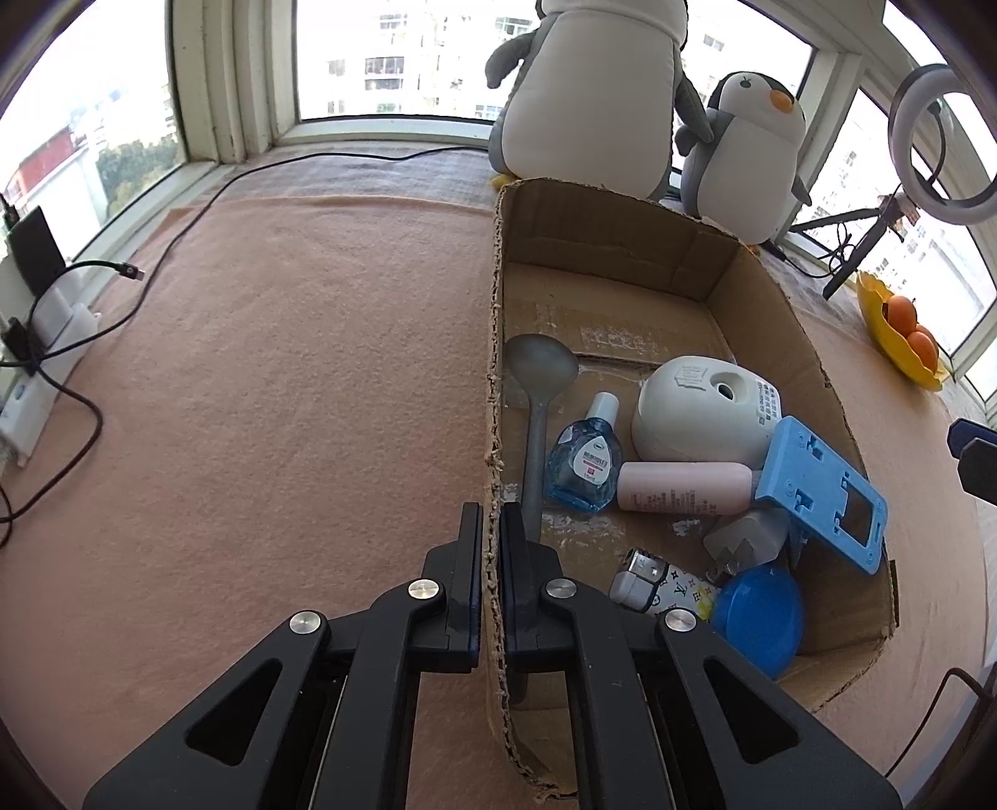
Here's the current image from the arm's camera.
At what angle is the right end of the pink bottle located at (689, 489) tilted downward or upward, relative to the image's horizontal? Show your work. Ends: right (759, 491); left (617, 484)
Result: 3° downward.
